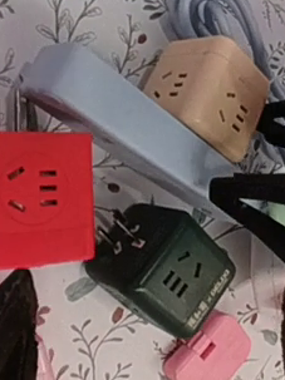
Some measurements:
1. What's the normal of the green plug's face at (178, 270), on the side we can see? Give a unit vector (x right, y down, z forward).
x=0.54, y=0.07, z=-0.84
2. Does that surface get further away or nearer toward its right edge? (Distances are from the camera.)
further away
